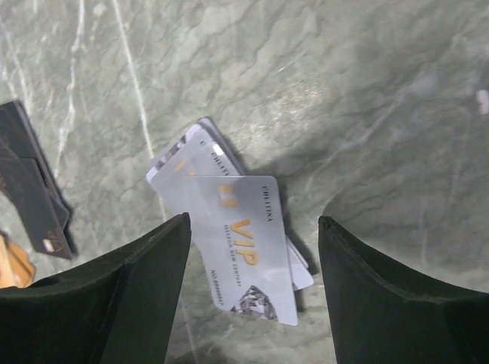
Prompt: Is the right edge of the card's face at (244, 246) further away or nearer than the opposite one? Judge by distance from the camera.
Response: Nearer

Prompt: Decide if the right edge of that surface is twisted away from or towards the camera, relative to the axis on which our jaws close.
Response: Towards

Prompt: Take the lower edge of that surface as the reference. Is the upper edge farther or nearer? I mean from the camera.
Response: Nearer

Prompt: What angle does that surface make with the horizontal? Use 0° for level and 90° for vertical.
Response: 1°

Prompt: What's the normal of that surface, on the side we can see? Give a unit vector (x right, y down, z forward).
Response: [-0.48, 0.36, -0.80]

